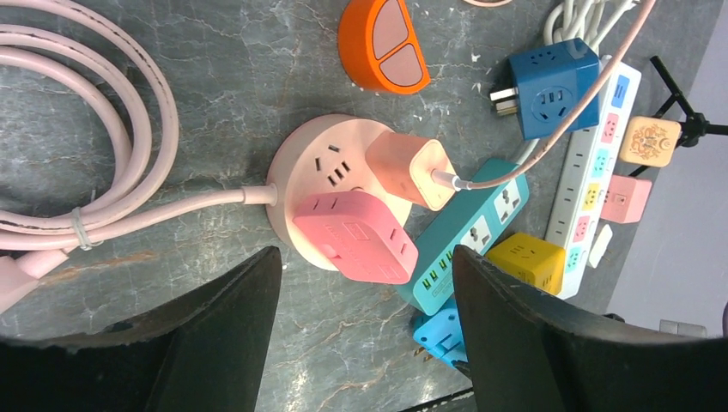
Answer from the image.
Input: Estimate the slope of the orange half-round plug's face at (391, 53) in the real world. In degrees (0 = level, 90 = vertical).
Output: 1 degree
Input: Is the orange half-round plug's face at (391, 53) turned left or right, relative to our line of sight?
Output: right
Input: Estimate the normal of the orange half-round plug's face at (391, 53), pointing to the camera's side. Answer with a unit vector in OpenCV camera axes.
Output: [0.57, 0.28, -0.77]
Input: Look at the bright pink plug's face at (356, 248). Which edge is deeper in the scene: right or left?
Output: the left edge
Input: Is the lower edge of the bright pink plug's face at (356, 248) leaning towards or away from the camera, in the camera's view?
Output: away from the camera
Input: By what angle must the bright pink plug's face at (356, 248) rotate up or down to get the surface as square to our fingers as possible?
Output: 0 degrees
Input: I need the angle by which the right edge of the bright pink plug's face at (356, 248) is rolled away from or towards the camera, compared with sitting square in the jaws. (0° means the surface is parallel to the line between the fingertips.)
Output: towards the camera by 23 degrees
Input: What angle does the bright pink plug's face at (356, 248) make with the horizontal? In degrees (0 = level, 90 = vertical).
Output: 66 degrees
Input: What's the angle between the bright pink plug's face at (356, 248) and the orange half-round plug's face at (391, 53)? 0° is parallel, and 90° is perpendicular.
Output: 65 degrees
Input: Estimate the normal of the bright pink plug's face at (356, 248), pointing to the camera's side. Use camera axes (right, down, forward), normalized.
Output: [-0.40, 0.71, -0.58]
